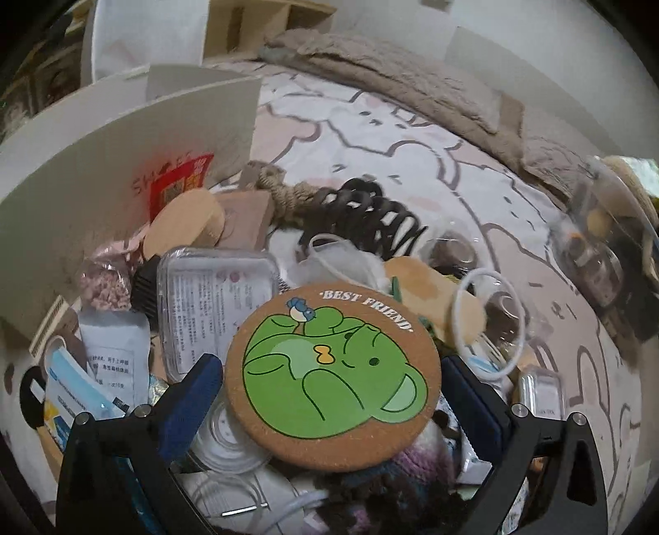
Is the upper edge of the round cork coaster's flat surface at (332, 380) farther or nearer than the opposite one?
Farther.
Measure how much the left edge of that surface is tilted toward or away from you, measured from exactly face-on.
2 deg away.
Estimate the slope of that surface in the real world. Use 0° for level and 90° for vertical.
17 deg.
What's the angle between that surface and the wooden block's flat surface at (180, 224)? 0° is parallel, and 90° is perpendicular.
16 deg.
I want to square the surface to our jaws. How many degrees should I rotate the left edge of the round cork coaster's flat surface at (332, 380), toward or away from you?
Turn it 2 deg toward me.
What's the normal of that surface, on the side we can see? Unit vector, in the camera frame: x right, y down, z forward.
(-0.04, -0.72, -0.69)
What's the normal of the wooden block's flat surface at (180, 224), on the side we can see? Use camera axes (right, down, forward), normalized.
(-0.14, -0.51, -0.85)
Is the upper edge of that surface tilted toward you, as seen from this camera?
No.
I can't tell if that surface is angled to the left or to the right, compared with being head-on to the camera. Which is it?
Left.
